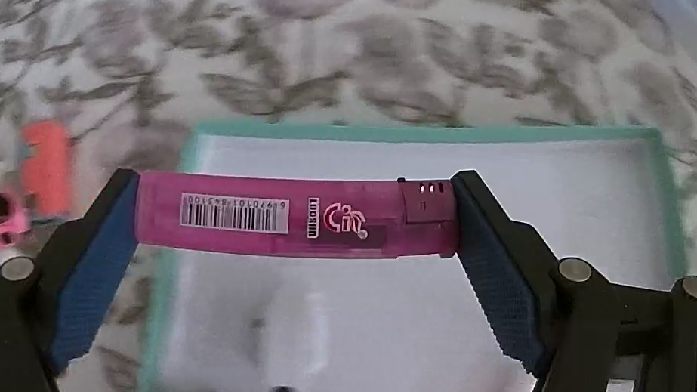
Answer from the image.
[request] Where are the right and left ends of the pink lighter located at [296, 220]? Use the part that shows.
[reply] [458, 217] and [135, 210]
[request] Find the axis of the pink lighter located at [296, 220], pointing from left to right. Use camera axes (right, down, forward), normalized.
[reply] x=0.98, y=0.01, z=0.18
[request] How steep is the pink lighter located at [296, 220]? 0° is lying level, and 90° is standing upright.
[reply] 10°
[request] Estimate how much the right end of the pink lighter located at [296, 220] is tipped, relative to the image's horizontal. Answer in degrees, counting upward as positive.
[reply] -1
